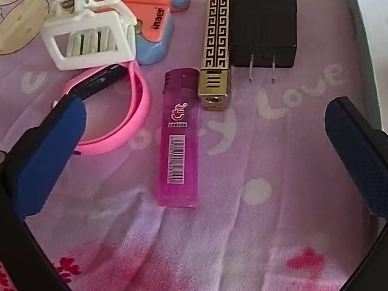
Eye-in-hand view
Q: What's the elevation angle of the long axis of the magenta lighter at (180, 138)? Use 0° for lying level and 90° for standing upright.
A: 1 degree
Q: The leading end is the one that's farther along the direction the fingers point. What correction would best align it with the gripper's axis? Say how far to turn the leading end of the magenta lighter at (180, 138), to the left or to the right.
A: turn it right by 2 degrees
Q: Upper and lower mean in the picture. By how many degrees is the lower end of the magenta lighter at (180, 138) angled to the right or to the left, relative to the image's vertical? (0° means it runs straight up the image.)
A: left by 1 degree
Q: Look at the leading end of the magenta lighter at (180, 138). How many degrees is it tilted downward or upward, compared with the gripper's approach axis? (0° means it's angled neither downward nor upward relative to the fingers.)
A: up by 33 degrees
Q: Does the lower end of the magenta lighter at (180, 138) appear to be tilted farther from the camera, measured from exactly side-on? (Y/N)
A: N
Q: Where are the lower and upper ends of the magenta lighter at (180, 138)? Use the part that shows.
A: (180, 207) and (181, 68)
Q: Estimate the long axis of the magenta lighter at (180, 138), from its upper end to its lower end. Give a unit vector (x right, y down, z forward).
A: x=0.01, y=0.96, z=-0.27
